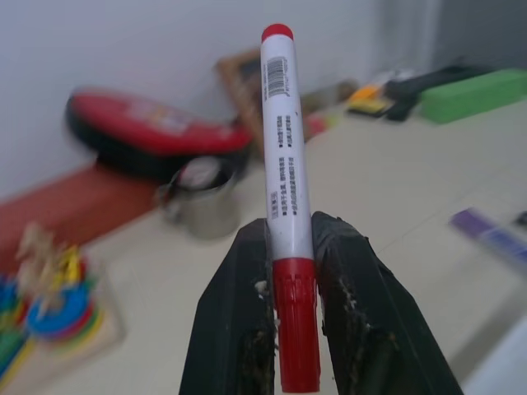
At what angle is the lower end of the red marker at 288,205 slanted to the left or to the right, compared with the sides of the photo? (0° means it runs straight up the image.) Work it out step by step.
Ends: lower 300,392; upper 275,24
Result: Right by 4 deg.

